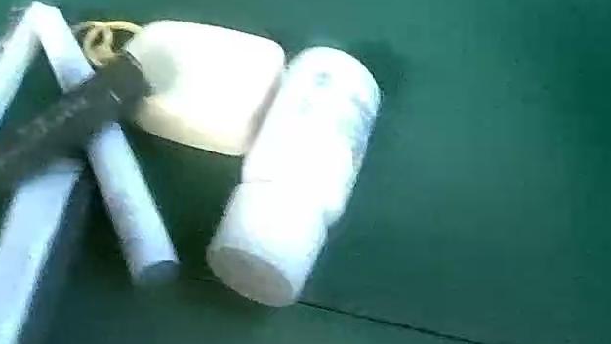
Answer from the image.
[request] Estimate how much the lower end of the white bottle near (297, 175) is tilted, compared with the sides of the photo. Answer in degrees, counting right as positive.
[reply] -21
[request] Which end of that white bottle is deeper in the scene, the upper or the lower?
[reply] upper
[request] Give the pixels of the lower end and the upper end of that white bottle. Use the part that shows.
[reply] (244, 296) and (340, 51)
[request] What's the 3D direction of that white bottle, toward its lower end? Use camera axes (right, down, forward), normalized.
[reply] x=-0.34, y=0.80, z=-0.50
